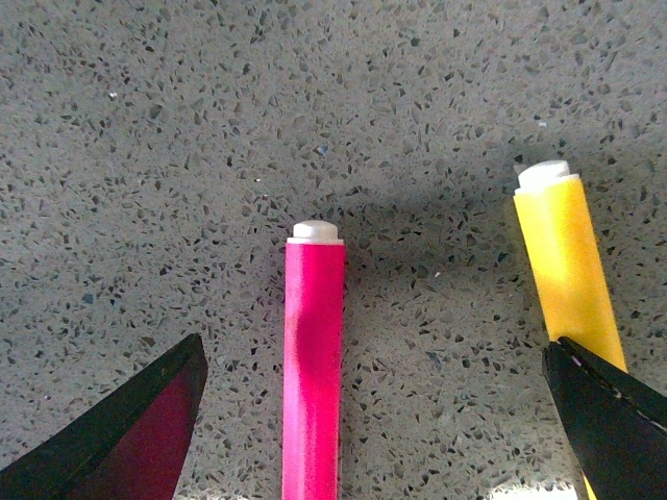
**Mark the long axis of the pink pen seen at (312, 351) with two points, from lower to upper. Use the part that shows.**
(309, 499) and (315, 221)

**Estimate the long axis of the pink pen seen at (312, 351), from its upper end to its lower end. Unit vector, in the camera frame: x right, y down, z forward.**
(-0.02, 1.00, 0.04)

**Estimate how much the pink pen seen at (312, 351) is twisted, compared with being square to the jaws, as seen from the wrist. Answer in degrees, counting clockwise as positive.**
0

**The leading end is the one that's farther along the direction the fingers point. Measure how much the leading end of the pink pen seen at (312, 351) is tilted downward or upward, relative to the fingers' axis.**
Up by 63°.

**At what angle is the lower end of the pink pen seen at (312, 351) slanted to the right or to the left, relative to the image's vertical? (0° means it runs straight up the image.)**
Left by 1°.

